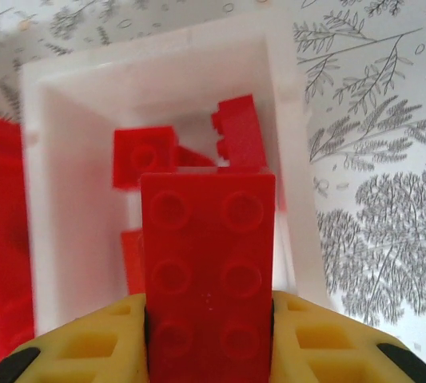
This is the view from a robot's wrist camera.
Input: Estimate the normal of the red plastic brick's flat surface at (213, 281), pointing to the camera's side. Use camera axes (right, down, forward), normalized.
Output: (-0.02, 0.16, -0.99)
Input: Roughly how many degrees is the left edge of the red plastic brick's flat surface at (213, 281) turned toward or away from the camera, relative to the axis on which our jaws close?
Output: Away by 3°.
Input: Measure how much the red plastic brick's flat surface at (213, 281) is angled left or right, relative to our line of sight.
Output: Left by 1°.
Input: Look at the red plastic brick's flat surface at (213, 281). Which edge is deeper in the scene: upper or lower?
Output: Lower.
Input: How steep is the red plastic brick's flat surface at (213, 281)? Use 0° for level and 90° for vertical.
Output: 15°.
